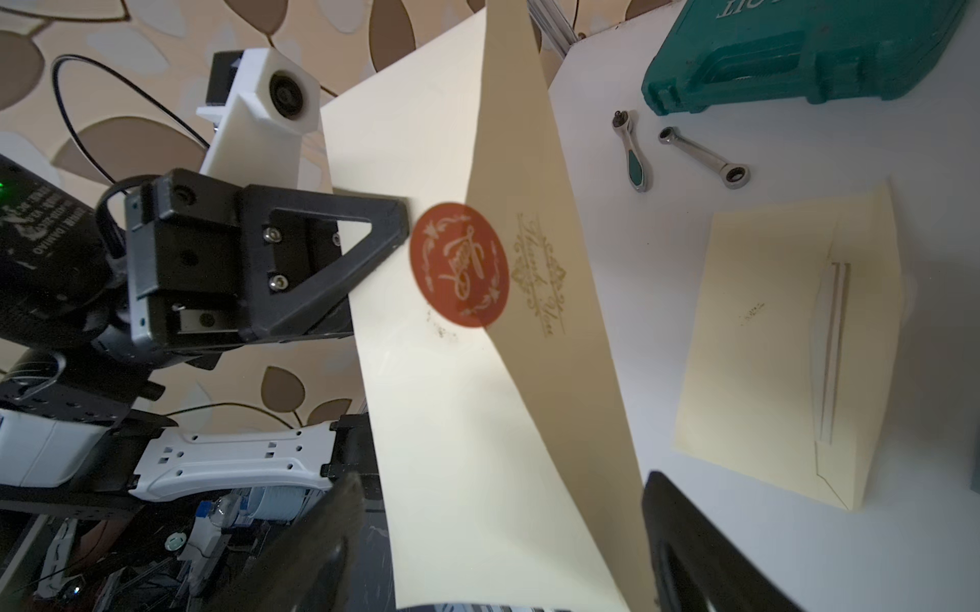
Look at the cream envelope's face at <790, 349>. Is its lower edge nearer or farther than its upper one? nearer
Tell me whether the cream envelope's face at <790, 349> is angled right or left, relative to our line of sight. left
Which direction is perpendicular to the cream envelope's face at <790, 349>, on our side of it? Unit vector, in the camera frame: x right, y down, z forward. [-0.71, -0.39, -0.59]
